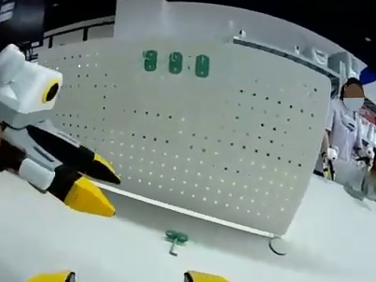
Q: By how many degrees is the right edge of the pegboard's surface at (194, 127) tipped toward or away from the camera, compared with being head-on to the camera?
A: Toward the camera by 8°
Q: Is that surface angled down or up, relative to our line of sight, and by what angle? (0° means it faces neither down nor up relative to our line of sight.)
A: Down by 8°
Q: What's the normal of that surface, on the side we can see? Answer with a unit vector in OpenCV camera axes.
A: [-0.16, 0.20, -0.97]
